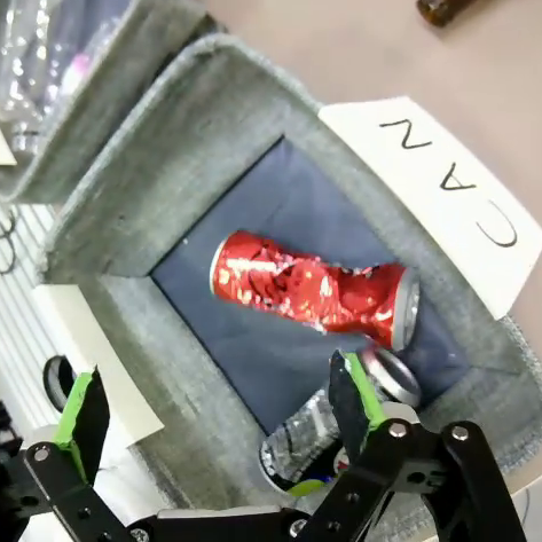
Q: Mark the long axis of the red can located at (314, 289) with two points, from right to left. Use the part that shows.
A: (416, 320) and (212, 259)
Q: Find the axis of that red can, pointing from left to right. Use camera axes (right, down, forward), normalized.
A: [0.91, 0.26, -0.32]
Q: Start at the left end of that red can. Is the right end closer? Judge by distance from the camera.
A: yep
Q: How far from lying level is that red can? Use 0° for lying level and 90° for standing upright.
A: 0°
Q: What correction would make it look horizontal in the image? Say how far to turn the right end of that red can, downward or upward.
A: turn it 17° upward
